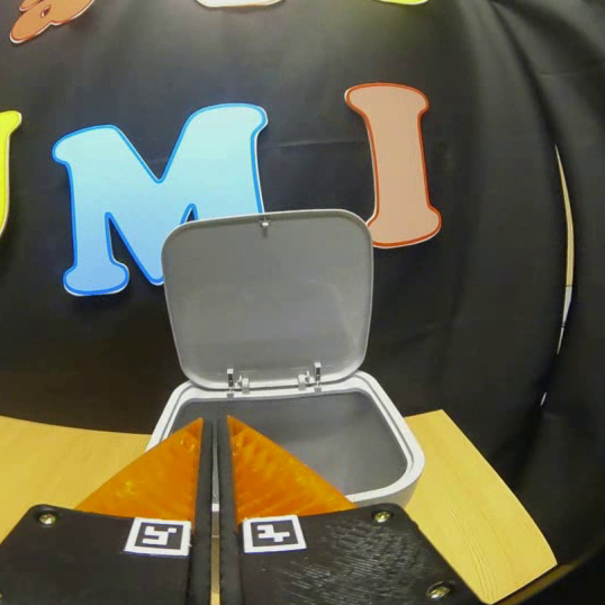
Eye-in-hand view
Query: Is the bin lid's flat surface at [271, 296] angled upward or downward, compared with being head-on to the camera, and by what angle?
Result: down by 21°
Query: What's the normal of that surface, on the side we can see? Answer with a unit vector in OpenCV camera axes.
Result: x=0.11, y=0.38, z=-0.92
